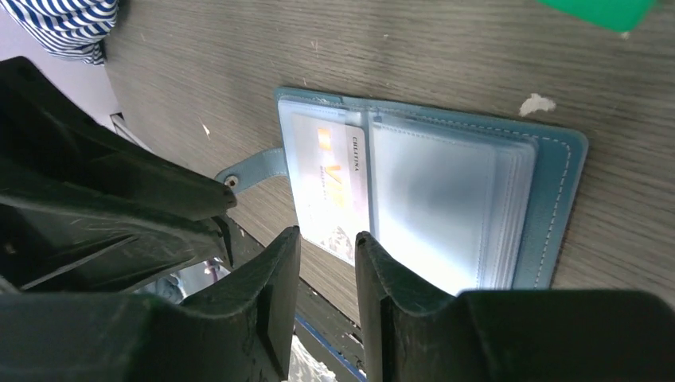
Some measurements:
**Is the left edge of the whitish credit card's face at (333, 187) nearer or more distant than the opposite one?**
more distant

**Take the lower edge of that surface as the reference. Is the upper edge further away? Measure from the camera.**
no

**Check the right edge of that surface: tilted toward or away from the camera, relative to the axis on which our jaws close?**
toward

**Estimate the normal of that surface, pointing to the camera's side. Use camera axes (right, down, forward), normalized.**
x=-0.71, y=0.40, z=-0.59

